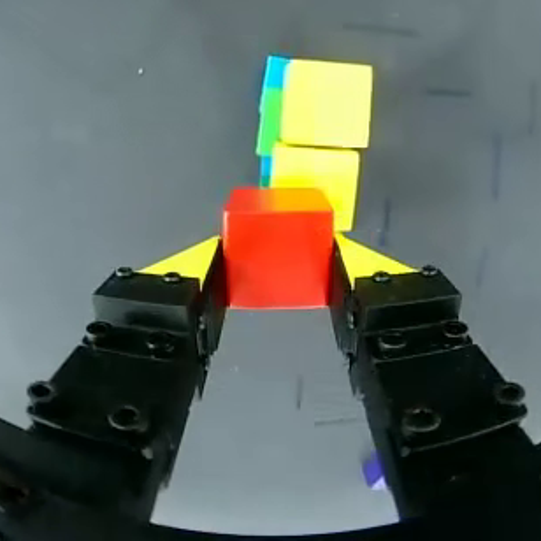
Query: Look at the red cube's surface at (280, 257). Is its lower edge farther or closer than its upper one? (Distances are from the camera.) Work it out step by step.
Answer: Normal (right, down, forward): x=-0.02, y=0.41, z=-0.91
Result: Farther
